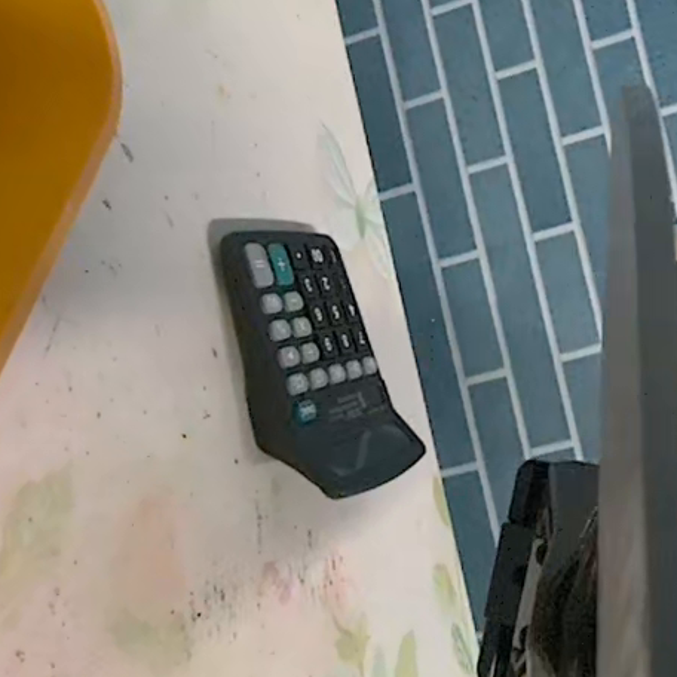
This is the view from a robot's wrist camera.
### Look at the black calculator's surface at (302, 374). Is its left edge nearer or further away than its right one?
Nearer.

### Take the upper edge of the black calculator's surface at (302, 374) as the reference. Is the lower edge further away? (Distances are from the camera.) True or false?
False.

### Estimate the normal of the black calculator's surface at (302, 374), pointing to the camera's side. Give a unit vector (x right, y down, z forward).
(0.81, -0.36, -0.46)

